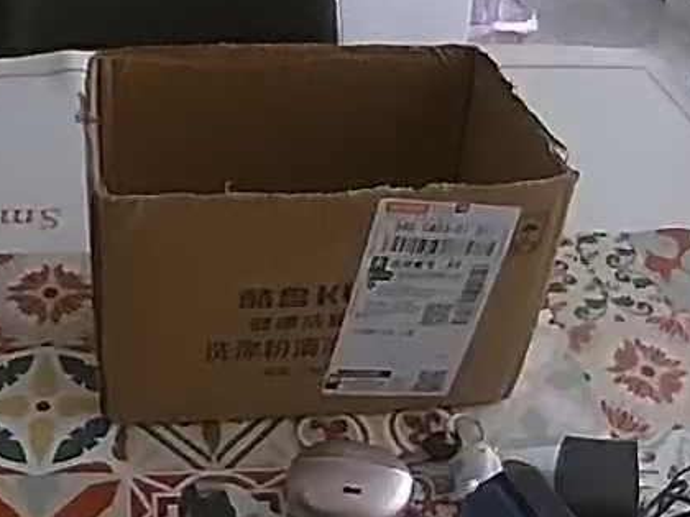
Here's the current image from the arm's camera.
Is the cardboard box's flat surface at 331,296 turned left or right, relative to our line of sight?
right
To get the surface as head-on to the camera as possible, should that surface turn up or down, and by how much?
turn it 42° up
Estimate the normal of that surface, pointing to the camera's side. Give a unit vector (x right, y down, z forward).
[0.20, 0.62, -0.75]
